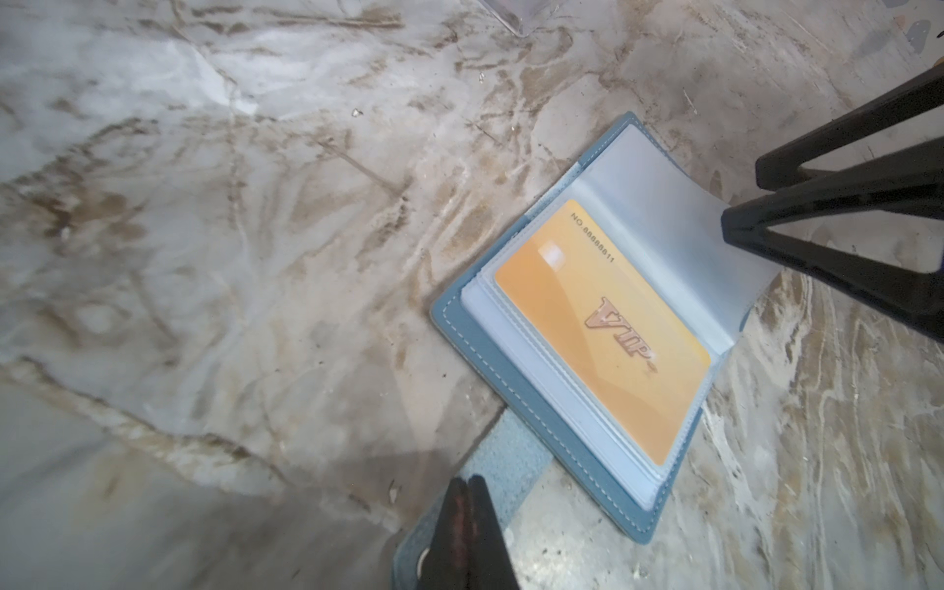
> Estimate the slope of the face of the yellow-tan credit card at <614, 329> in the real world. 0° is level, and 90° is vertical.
0 degrees
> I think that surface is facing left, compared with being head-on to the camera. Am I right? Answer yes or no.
no
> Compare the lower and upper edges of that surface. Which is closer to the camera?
lower
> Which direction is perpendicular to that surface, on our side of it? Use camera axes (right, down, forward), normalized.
(0.32, -0.33, -0.89)
